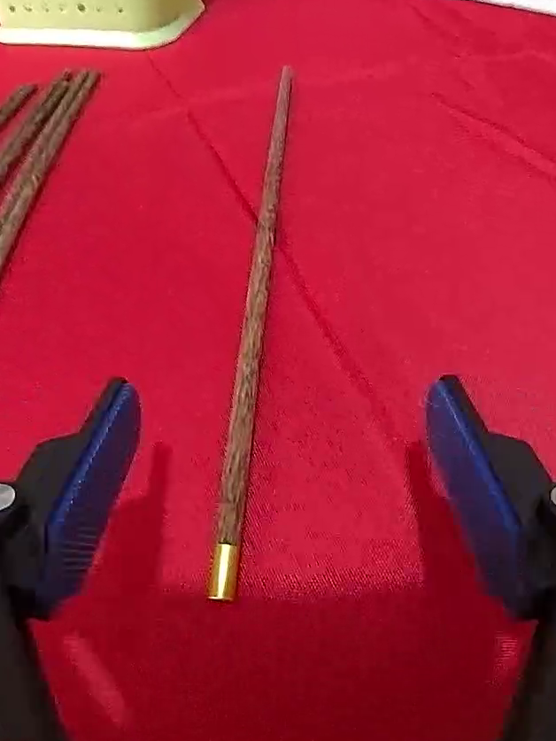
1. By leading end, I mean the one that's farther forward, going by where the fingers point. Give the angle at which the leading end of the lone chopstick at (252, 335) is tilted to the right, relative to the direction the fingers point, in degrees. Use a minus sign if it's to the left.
5
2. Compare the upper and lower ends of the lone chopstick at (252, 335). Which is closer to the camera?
lower
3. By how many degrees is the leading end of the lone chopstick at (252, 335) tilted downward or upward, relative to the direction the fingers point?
up by 33 degrees
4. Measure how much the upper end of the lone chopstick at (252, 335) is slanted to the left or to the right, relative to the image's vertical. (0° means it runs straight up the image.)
right by 7 degrees
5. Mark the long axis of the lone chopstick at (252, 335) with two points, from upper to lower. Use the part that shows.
(288, 67) and (221, 601)
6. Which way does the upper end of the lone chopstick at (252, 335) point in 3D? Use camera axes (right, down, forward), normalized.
[0.08, -0.86, 0.50]
